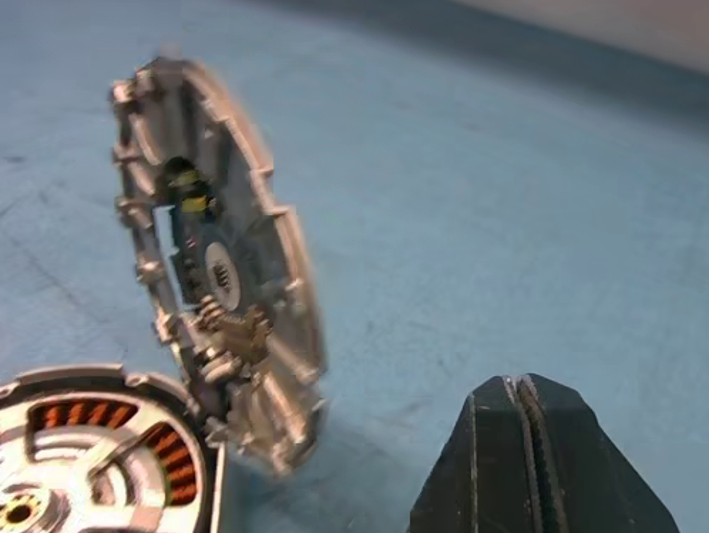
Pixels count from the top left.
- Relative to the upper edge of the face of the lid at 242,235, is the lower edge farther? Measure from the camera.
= yep
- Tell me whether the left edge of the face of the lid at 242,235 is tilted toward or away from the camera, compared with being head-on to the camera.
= away
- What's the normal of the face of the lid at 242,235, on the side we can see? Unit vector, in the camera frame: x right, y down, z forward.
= [-0.79, 0.26, -0.56]
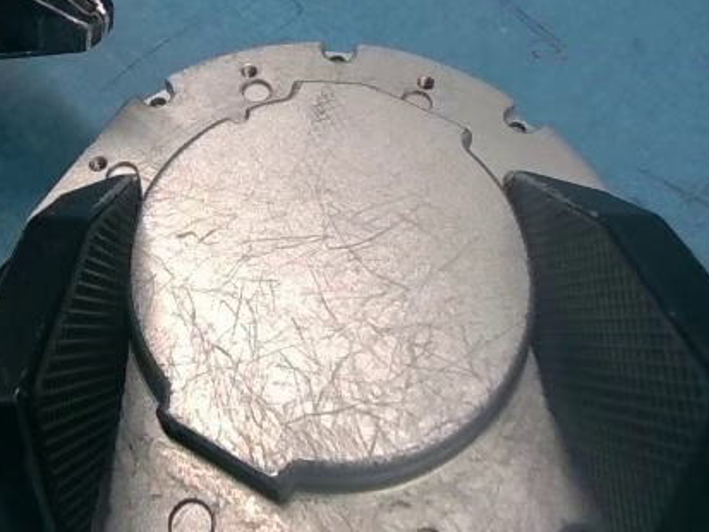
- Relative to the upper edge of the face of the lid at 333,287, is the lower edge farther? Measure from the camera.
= nope
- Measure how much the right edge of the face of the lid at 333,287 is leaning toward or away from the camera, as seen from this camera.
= 6° away
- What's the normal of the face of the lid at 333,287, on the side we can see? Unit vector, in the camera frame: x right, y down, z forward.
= [0.12, -0.45, -0.88]
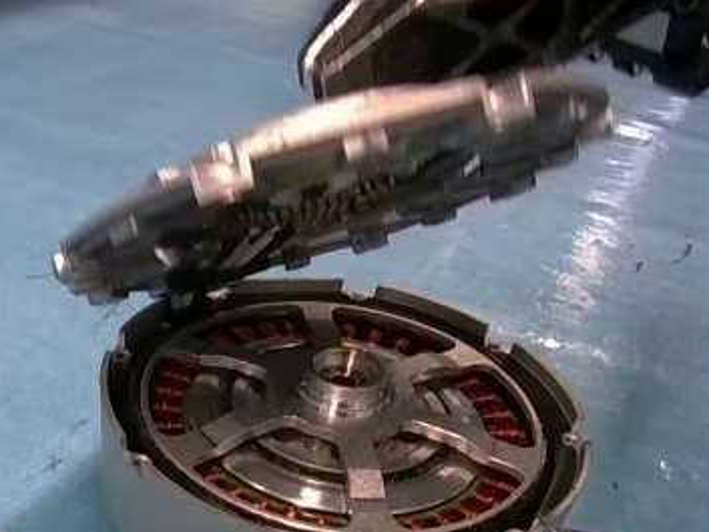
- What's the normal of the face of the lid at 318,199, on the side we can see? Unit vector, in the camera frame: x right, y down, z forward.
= [0.27, 0.94, -0.22]
